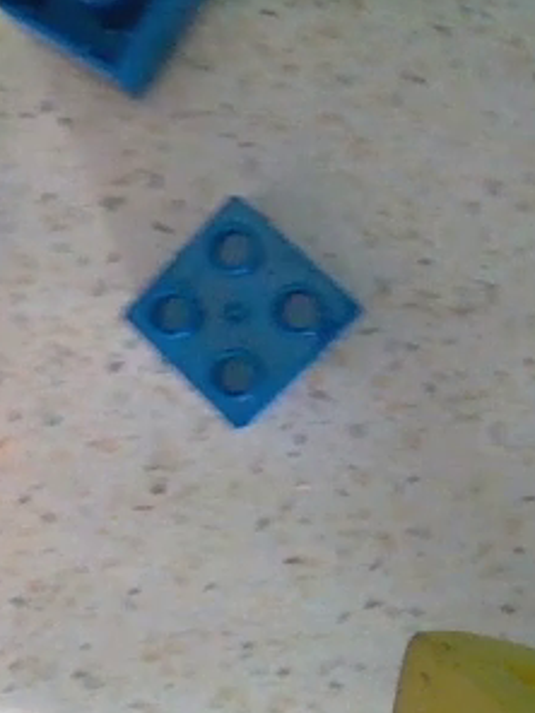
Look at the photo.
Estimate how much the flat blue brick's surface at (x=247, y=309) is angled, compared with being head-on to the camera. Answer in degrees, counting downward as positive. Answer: -4
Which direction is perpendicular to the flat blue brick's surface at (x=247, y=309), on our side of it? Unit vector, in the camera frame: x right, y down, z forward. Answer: [-0.10, -0.03, -0.99]
